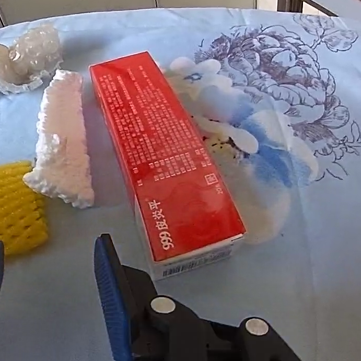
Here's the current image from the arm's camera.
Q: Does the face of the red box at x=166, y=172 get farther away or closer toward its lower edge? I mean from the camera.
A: Closer.
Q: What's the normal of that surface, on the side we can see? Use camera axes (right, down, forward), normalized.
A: [0.03, -0.56, -0.83]
